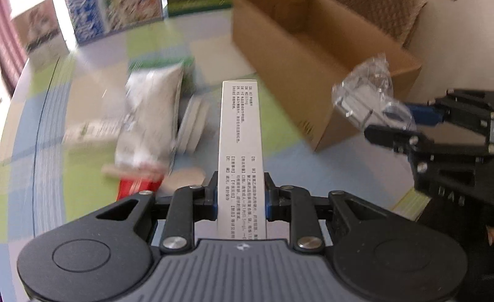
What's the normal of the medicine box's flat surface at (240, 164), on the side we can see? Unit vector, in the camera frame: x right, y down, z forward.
(0.01, -0.44, -0.90)
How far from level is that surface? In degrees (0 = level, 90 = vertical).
7°.
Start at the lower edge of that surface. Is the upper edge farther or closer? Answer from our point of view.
Farther.
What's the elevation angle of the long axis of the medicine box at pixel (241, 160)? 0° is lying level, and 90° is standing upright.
7°.
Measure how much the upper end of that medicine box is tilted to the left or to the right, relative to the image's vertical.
0°.
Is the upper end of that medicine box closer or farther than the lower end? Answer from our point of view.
Farther.
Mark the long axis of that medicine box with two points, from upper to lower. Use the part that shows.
(241, 80) and (241, 239)
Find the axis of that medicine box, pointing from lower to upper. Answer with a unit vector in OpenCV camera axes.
(-0.01, -0.90, 0.44)
